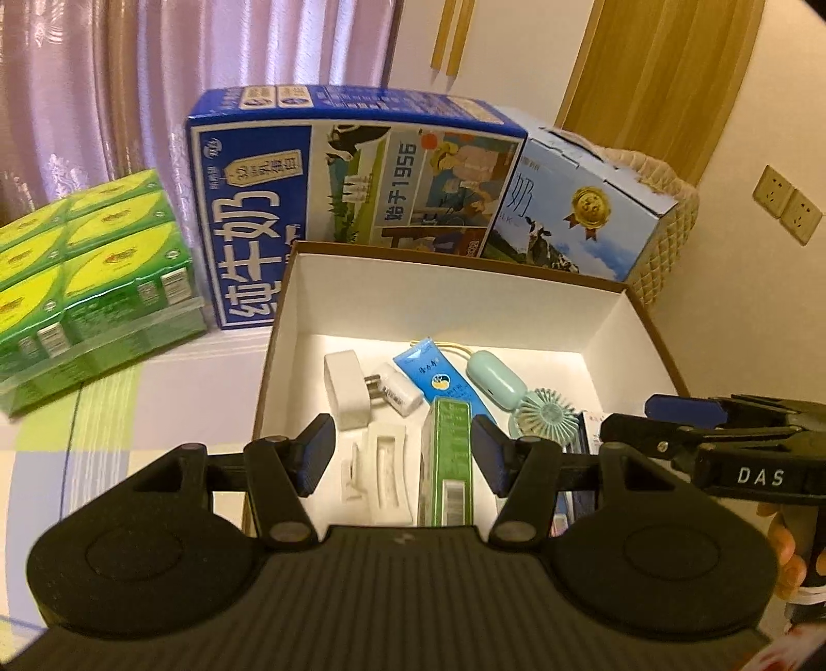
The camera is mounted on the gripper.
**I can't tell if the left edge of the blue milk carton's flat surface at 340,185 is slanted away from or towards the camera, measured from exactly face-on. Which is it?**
towards the camera

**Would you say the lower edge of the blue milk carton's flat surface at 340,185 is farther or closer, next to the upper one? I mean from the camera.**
farther

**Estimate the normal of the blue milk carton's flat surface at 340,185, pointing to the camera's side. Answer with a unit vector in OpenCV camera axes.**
x=0.30, y=0.75, z=-0.58

